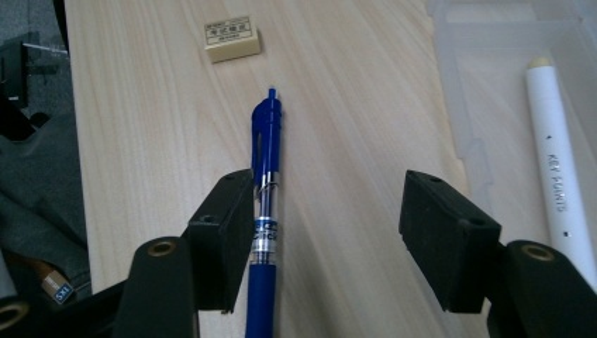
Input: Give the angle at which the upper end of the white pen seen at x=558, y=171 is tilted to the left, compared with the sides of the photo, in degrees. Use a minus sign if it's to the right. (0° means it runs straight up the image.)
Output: 9
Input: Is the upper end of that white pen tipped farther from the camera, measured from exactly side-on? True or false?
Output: true
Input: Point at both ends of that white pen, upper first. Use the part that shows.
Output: x=542, y=59 and x=577, y=289
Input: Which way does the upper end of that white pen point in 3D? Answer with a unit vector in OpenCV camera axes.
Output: x=0.20, y=-0.90, z=0.39
